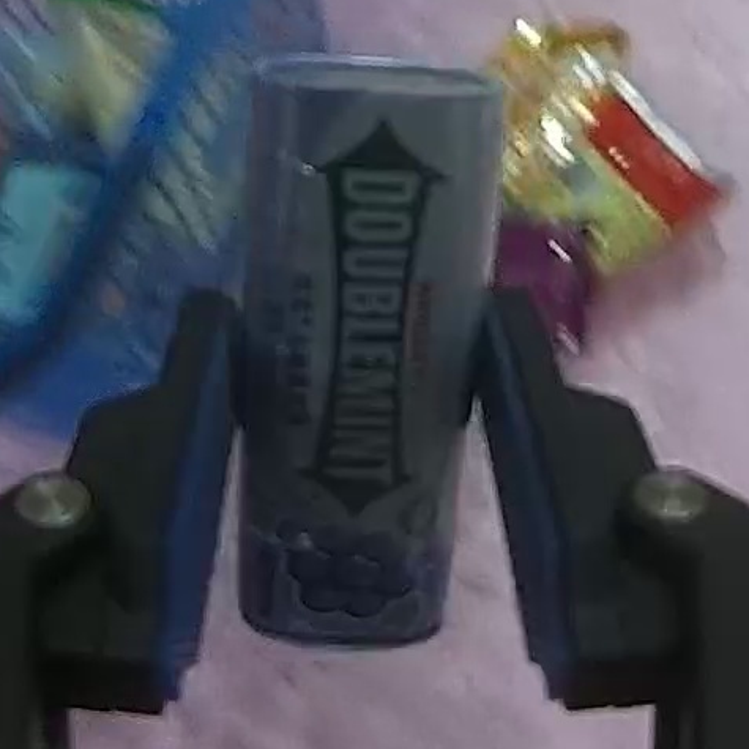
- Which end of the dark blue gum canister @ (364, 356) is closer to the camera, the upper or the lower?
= The upper end
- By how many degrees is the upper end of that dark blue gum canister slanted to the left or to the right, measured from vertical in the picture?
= To the right by 4°
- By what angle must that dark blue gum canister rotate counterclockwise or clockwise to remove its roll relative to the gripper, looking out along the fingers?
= Turn it counterclockwise by 4°
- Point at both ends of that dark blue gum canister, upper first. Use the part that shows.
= (386, 58) and (340, 649)
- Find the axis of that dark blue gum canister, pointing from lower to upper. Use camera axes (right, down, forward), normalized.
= x=0.07, y=-0.93, z=-0.36
